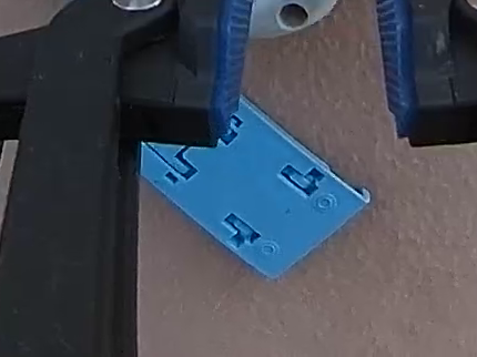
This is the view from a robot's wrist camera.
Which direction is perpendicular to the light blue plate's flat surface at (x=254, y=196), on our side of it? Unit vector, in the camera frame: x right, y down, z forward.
[-0.18, 0.39, -0.90]

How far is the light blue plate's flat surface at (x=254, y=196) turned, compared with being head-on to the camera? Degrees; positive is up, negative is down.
-25

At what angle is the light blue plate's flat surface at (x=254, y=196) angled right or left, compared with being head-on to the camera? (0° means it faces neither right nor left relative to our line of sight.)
10 deg left.

